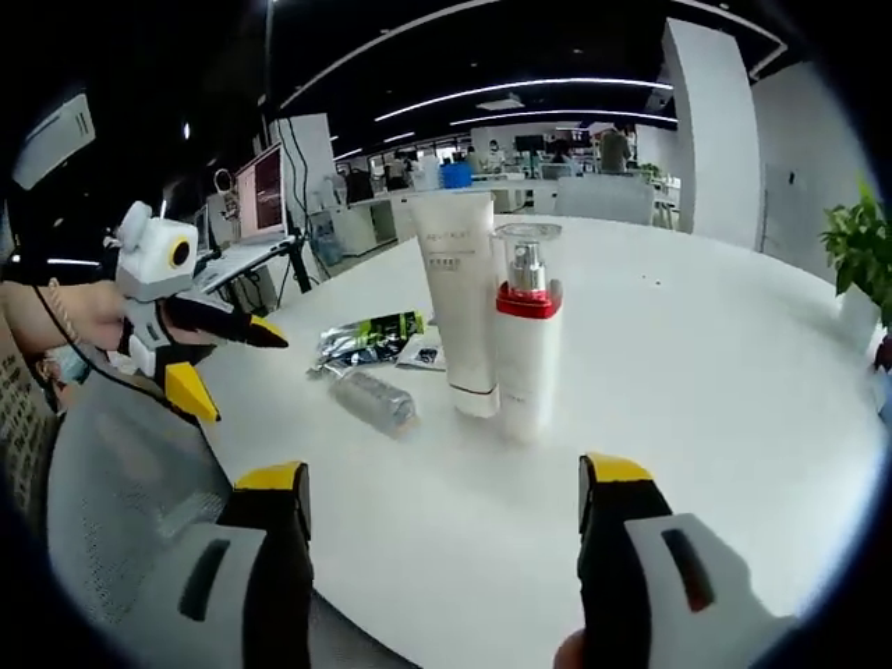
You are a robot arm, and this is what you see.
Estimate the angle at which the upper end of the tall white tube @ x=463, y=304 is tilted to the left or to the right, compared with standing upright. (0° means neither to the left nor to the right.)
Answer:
To the right by 1°
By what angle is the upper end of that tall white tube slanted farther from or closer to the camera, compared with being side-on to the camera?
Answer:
Closer to the camera by 26°
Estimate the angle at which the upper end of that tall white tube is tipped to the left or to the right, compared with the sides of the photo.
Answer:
To the left by 6°
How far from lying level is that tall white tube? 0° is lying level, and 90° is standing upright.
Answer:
86°
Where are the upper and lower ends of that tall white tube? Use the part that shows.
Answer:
x=449, y=190 and x=475, y=418
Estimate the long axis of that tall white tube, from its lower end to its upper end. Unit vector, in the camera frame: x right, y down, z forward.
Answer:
[-0.13, -0.88, -0.46]
